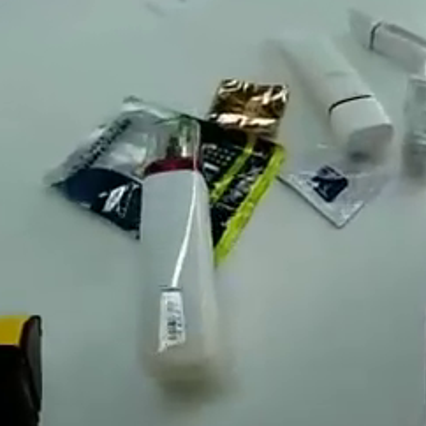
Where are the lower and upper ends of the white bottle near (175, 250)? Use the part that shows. (183, 381) and (173, 117)
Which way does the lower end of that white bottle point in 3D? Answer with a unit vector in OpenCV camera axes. x=0.08, y=0.83, z=-0.55
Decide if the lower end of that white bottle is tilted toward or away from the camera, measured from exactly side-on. Toward the camera
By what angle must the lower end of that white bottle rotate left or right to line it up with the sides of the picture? Turn it left by 2°
